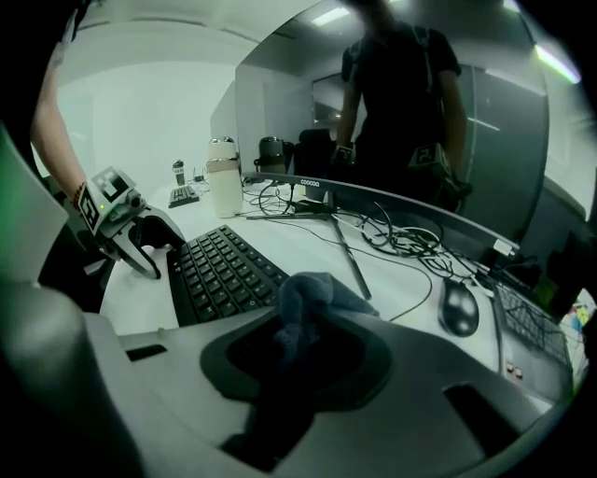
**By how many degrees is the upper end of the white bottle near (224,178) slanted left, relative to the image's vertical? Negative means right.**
6

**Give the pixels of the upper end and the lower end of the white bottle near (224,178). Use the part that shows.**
(221,137) and (229,216)

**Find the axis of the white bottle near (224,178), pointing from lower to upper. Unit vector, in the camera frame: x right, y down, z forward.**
(0.05, -0.87, -0.50)

